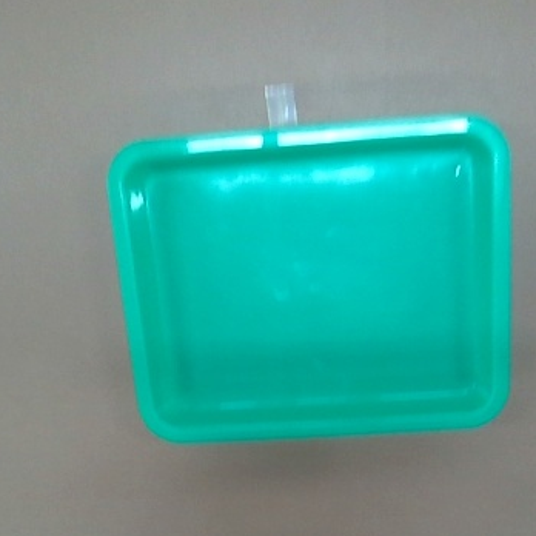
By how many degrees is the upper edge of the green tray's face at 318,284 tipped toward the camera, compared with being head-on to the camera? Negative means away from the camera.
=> 9
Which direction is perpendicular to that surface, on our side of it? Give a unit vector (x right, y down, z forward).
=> [-0.11, 0.12, -0.99]
